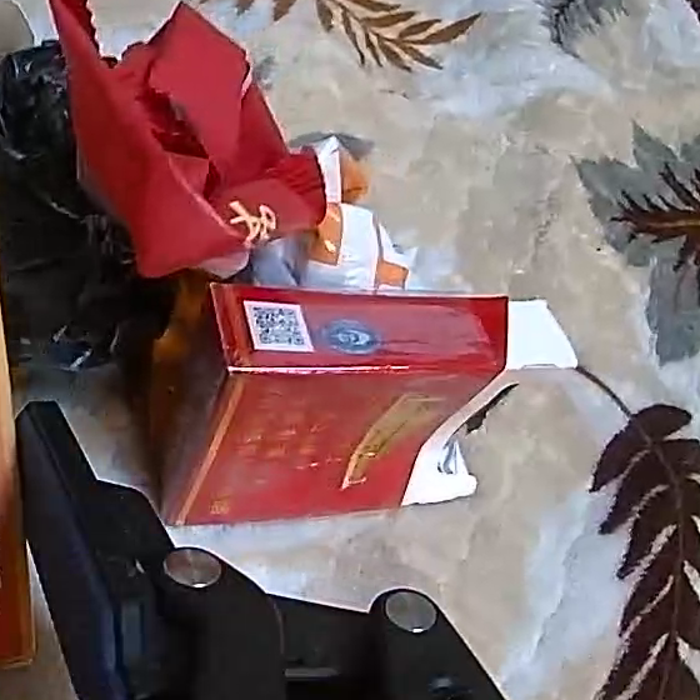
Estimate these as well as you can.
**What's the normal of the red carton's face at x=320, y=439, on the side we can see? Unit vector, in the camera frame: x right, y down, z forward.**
(0.34, 0.75, -0.57)

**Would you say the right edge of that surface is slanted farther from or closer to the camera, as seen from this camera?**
farther

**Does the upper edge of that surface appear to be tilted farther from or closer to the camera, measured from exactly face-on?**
closer

